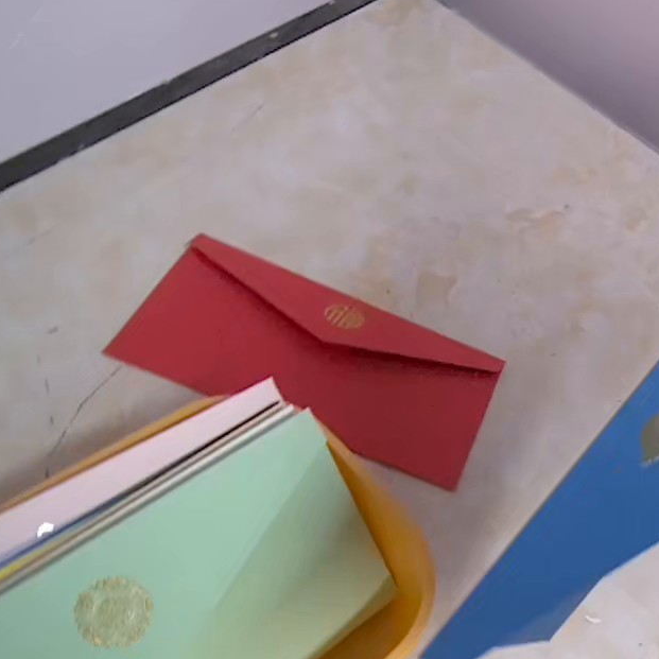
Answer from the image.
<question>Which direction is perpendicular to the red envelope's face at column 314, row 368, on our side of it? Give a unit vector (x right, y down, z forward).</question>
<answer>x=0.02, y=-0.65, z=-0.76</answer>
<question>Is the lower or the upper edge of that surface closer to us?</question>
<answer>Lower</answer>
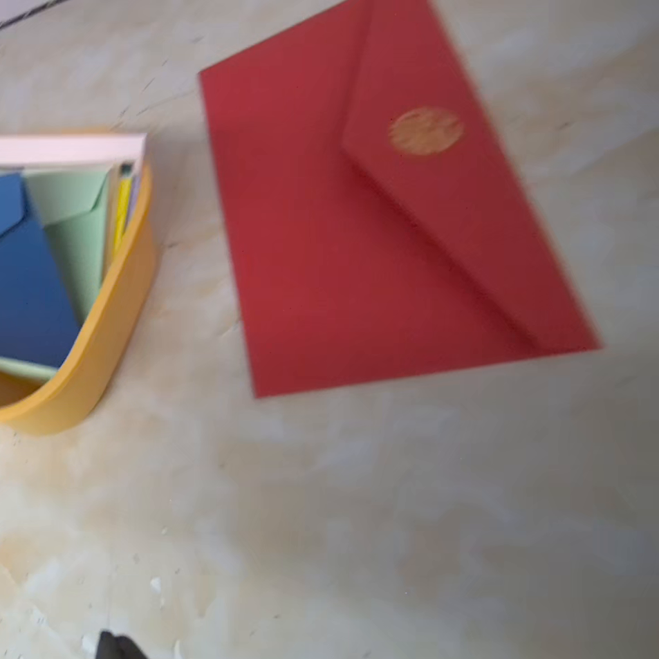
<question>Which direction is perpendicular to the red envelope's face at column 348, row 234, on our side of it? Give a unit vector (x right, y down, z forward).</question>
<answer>x=0.02, y=-0.46, z=-0.89</answer>
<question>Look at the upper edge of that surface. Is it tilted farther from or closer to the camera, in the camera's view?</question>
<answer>Farther</answer>
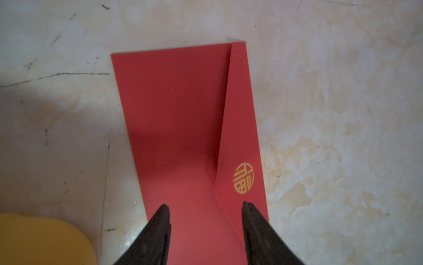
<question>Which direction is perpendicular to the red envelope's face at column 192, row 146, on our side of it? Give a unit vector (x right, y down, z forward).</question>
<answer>x=0.28, y=0.09, z=-0.96</answer>
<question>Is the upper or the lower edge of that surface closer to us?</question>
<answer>Upper</answer>
